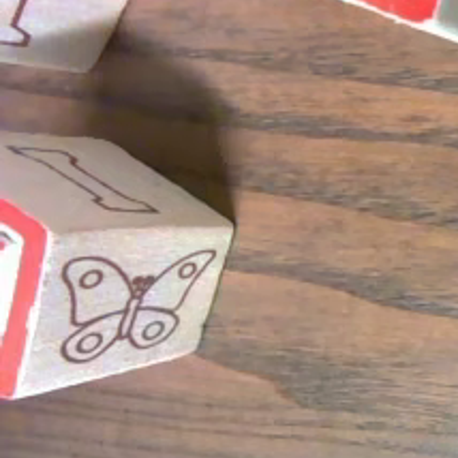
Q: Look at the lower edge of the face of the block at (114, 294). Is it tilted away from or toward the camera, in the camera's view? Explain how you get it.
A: Normal (right, down, forward): (0.66, 0.46, -0.59)
Result: away
